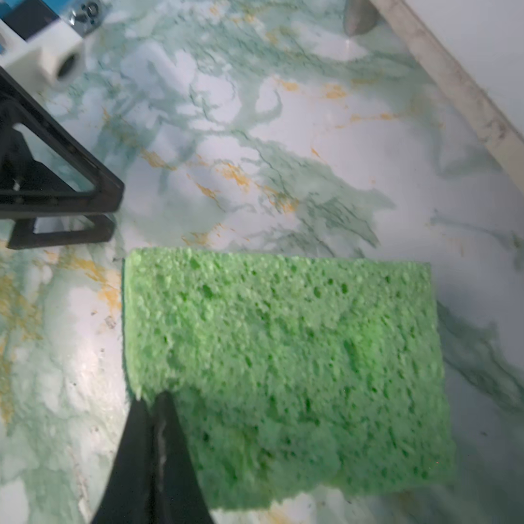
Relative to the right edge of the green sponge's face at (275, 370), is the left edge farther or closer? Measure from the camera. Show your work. Normal (right, down, forward): (0.52, -0.18, -0.83)
Result: Closer
